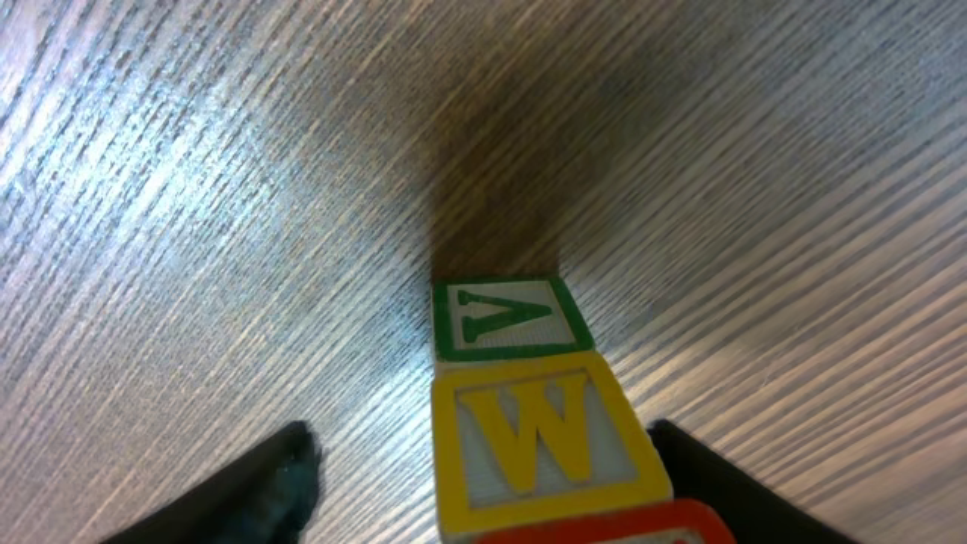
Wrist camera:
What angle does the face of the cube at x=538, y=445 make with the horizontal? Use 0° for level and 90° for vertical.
89°

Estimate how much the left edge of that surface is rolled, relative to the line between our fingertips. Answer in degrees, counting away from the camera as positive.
2

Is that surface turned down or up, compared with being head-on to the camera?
up

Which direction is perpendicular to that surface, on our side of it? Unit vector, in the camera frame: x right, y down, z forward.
[-0.03, -0.86, -0.51]

